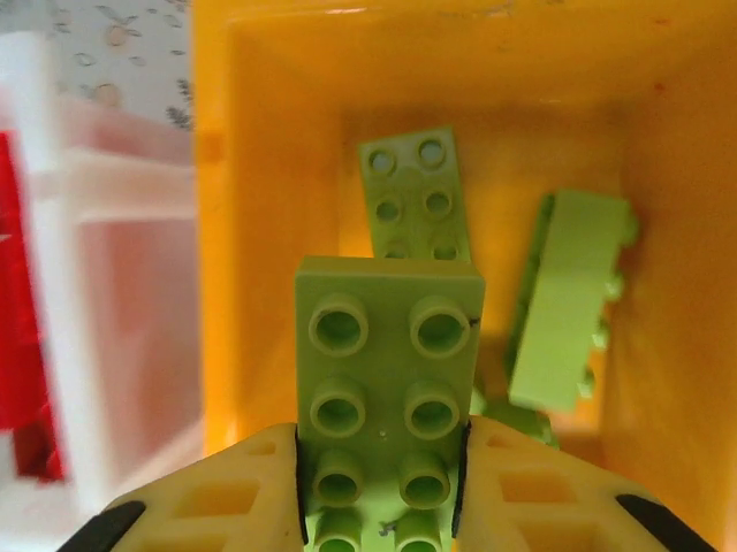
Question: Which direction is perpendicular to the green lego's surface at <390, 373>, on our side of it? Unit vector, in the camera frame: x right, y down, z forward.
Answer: x=-0.01, y=0.25, z=-0.97

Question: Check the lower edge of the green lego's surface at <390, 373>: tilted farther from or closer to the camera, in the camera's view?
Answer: farther from the camera

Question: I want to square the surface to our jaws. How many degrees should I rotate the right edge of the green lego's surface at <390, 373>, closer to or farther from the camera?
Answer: 0 degrees

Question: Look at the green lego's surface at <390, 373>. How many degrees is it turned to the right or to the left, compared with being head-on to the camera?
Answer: to the right by 2 degrees

